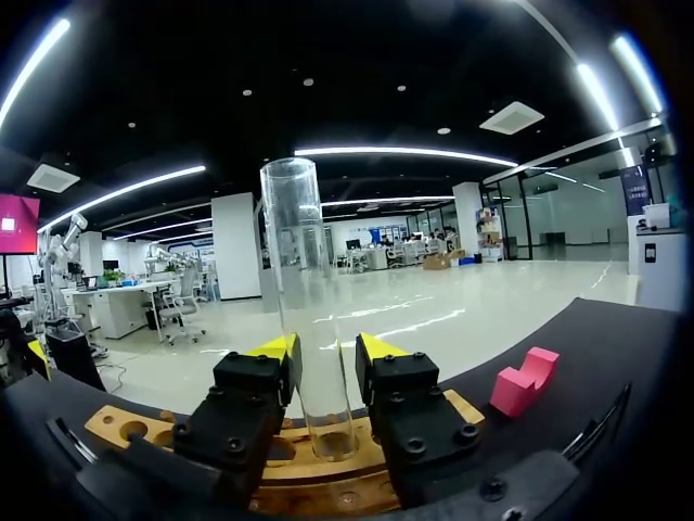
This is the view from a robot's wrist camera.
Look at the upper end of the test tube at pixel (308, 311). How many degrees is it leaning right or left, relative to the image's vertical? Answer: 9° left
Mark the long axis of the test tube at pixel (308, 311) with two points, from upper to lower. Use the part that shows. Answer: (288, 158) and (339, 460)
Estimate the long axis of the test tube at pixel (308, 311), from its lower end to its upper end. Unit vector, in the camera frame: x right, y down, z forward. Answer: (-0.15, -0.99, 0.01)
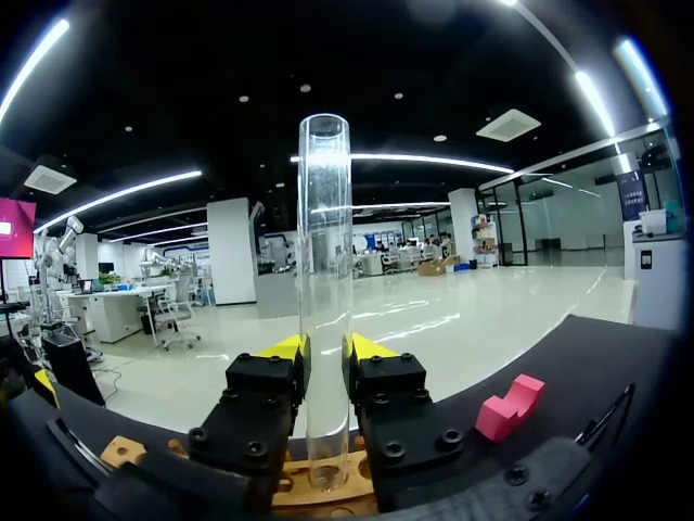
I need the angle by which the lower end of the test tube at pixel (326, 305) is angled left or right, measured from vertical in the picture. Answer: 1° right
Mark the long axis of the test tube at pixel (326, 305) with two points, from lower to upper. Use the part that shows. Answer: (331, 491) and (324, 114)
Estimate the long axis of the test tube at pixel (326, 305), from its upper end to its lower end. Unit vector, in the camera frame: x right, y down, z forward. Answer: (0.02, 1.00, -0.02)
